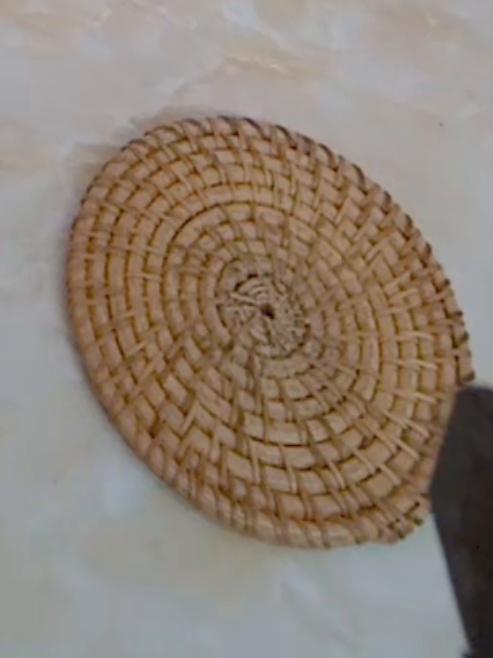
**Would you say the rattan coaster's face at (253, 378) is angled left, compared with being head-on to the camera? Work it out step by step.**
Normal (right, down, forward): (0.29, -0.42, -0.86)
Result: nope

